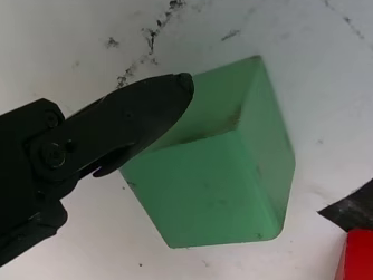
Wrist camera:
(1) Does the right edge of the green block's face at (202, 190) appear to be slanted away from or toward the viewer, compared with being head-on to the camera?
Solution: Toward
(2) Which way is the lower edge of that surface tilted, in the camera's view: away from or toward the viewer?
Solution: Away
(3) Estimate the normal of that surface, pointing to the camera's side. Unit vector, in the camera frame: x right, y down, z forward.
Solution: (-0.27, 0.57, -0.78)
